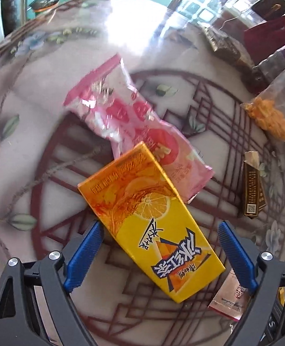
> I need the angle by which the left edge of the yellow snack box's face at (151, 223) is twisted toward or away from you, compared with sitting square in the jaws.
6 degrees toward me
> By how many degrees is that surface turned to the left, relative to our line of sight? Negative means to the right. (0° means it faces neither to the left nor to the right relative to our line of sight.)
-3
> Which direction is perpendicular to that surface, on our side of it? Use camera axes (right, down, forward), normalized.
(0.01, -0.06, -1.00)
